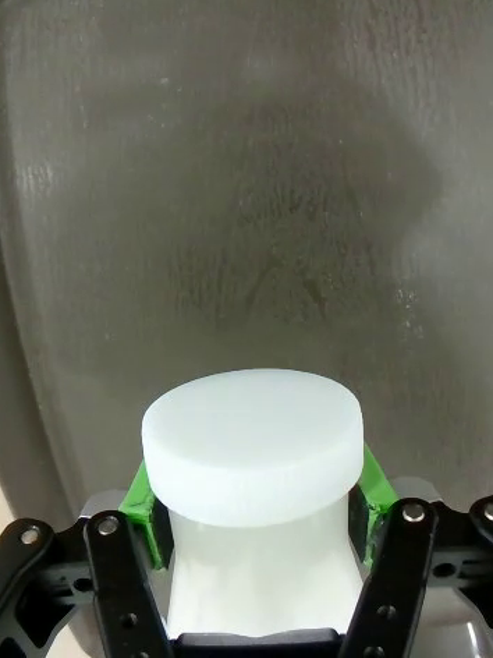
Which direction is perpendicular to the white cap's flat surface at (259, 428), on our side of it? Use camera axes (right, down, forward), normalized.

(-0.09, -0.90, -0.43)

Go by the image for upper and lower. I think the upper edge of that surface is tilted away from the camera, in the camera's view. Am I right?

Yes.

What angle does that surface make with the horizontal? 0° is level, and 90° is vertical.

89 degrees.

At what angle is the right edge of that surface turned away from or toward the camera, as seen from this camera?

8 degrees toward.

